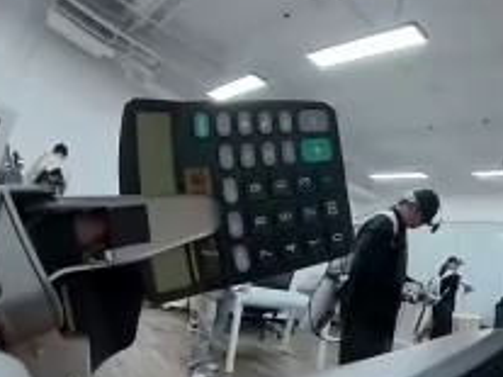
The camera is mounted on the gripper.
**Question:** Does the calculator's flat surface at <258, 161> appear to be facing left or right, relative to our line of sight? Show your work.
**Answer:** Normal (right, down, forward): [0.14, -0.04, -0.99]
Result: right

